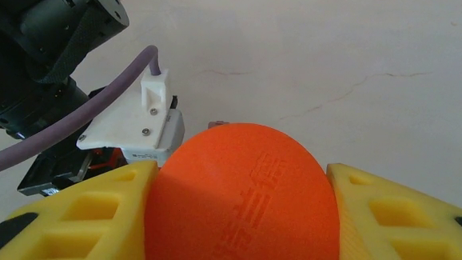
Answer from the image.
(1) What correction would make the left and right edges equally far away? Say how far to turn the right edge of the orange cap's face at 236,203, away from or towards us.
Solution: turn it towards us by 2 degrees
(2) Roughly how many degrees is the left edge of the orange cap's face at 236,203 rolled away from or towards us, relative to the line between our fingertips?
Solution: towards by 2 degrees
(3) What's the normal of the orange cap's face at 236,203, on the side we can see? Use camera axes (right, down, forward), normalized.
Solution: (0.01, -0.35, -0.94)
